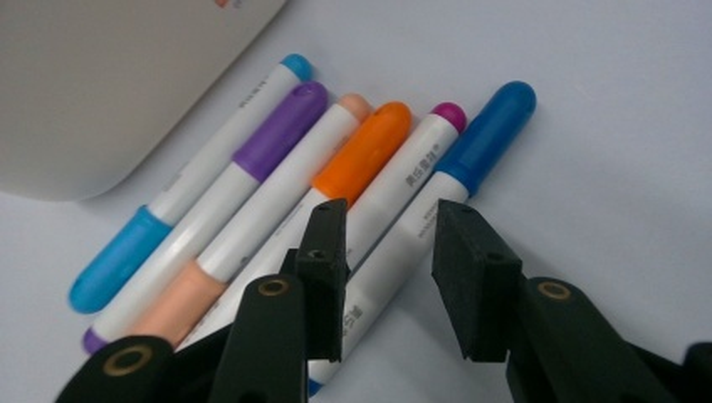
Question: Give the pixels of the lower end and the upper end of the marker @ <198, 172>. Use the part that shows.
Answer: <75, 310> and <301, 56>

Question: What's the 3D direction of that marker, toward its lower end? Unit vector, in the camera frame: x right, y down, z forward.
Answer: x=-0.63, y=0.77, z=-0.12

